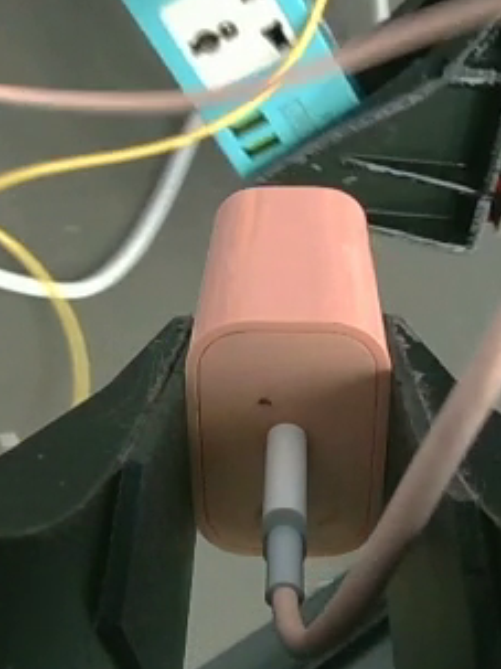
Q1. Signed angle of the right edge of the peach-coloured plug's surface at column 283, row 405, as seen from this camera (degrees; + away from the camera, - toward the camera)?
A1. -2

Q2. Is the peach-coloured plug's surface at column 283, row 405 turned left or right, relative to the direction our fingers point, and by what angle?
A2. 1 degree left

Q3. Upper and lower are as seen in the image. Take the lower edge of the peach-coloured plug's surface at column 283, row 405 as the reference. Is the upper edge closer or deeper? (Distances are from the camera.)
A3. Closer

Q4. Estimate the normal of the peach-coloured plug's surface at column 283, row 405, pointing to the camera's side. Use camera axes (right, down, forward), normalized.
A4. x=-0.07, y=0.46, z=-0.89

